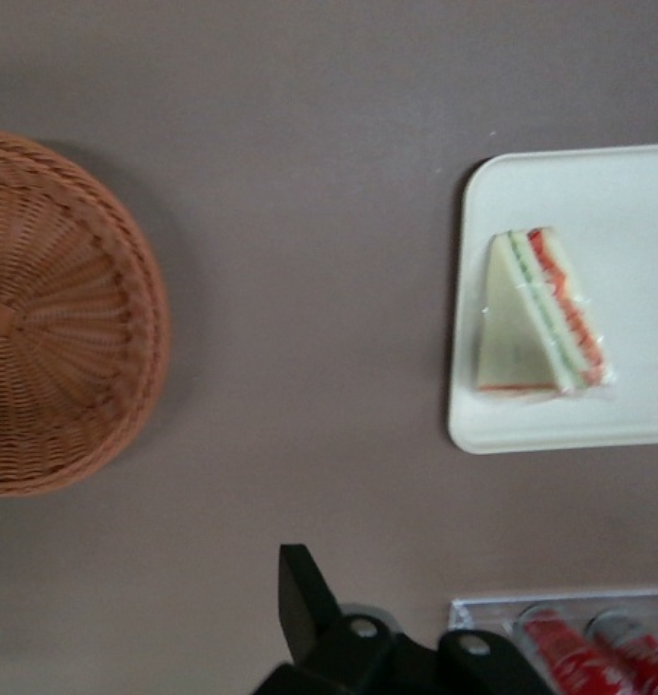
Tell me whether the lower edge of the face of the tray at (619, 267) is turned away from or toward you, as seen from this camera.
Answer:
away
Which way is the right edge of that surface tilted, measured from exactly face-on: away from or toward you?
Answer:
away
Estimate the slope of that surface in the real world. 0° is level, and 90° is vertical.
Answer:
0°
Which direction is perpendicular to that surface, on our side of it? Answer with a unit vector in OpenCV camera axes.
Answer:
[0.23, 0.26, -0.94]
